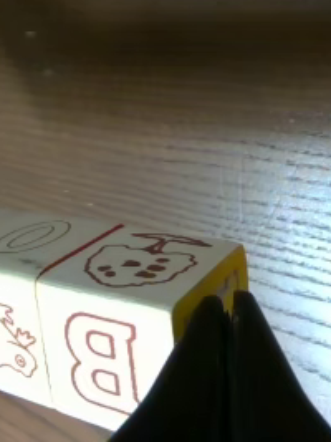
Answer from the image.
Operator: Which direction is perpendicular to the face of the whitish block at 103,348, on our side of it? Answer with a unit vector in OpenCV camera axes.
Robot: x=-0.49, y=0.37, z=-0.79
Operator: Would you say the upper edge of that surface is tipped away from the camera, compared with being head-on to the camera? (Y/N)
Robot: N
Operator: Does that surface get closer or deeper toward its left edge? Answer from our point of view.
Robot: deeper
